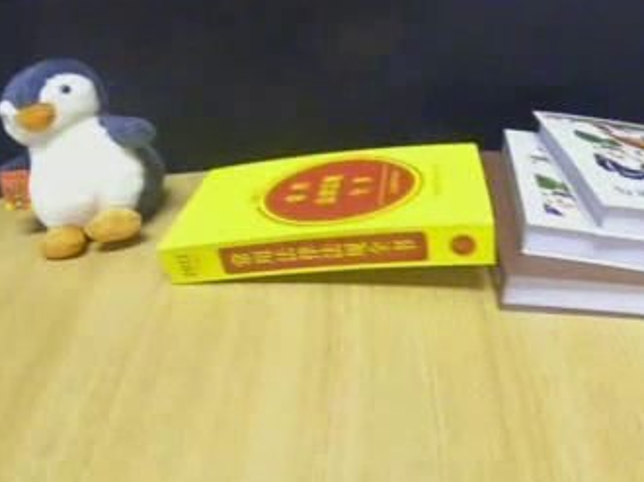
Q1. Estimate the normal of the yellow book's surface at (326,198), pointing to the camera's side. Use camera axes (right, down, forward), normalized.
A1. [-0.20, -0.84, -0.51]

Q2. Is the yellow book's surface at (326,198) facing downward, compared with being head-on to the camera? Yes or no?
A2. no

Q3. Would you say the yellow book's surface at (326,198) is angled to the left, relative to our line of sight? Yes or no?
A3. yes

